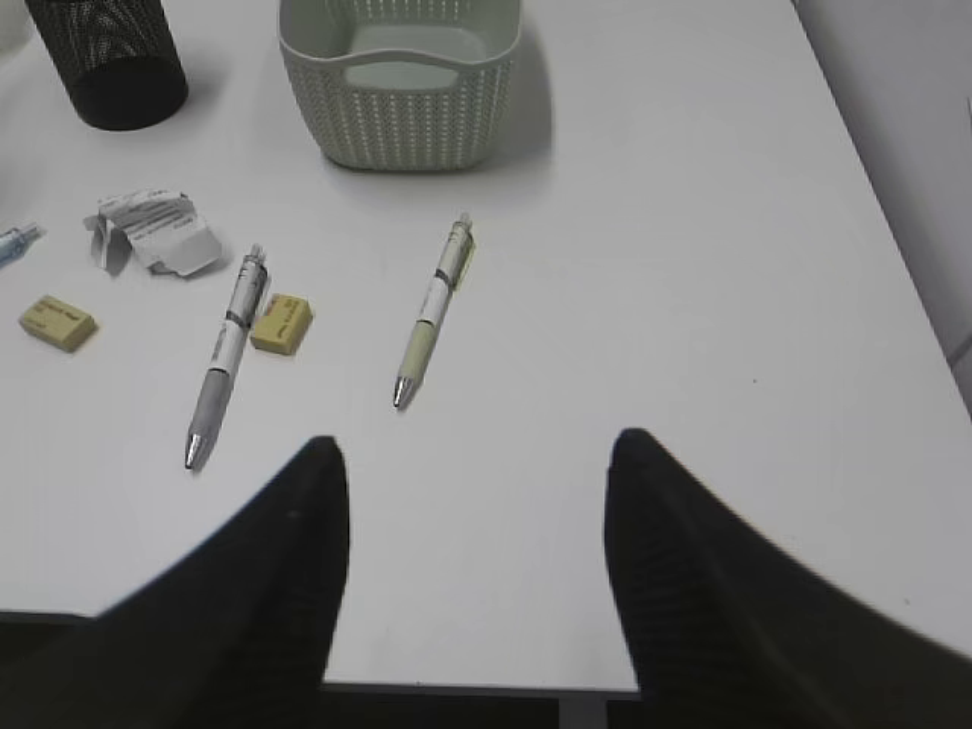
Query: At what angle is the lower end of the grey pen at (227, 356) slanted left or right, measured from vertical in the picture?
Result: 17 deg left.
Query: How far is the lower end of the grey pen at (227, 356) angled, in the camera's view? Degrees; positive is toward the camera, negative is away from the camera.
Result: 33
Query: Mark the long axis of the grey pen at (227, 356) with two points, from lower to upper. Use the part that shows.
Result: (192, 469) and (260, 247)
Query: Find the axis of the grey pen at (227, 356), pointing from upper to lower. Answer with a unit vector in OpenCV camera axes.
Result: [-0.04, 0.82, -0.57]
